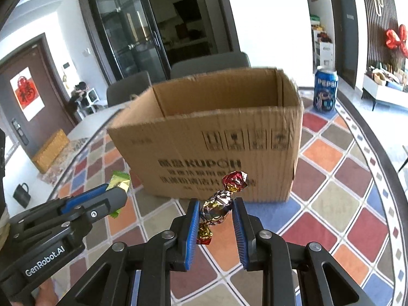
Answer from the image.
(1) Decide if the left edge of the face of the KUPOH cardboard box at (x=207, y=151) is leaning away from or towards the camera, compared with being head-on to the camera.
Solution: Away from the camera
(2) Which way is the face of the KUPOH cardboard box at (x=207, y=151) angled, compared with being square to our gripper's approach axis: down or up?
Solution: Down
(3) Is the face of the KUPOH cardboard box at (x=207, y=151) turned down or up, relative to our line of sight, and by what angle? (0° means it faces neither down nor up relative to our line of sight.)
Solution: 45 deg down
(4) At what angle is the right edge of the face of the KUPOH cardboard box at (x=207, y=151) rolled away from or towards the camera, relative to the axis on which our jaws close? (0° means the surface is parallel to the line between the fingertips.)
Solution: 11 deg towards the camera
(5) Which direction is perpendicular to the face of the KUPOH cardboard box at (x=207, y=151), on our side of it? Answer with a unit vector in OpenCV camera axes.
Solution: [-0.24, 0.70, -0.68]
